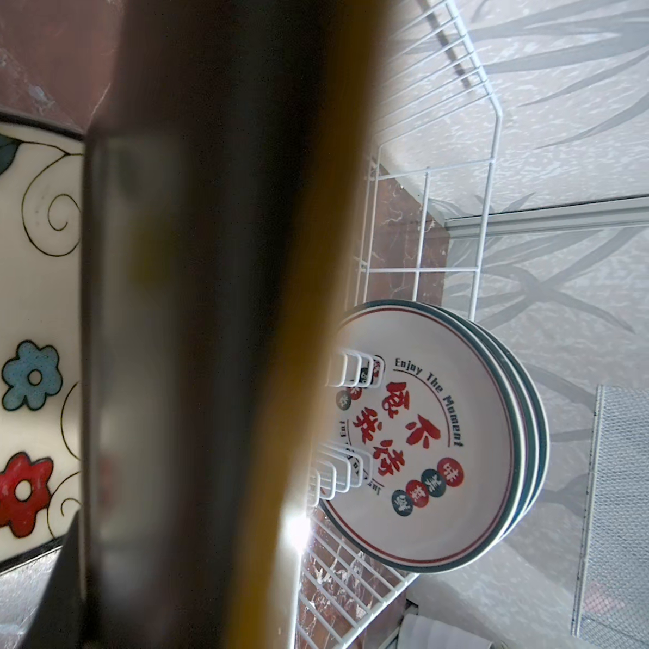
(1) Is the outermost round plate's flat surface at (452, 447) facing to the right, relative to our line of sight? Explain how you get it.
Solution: Normal (right, down, forward): (-0.73, -0.13, -0.67)
Result: No.
